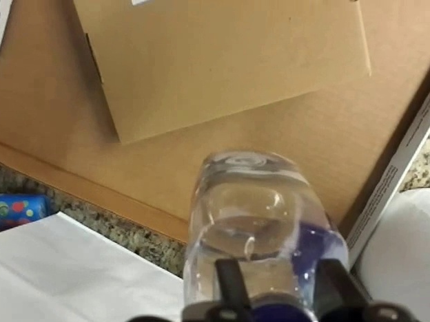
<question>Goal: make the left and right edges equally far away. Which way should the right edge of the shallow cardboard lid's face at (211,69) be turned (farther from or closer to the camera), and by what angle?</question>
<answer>Turn it farther from the camera by 11°.</answer>
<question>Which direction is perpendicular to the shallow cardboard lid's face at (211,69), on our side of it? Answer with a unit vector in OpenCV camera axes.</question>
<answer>[-0.19, 0.21, -0.96]</answer>
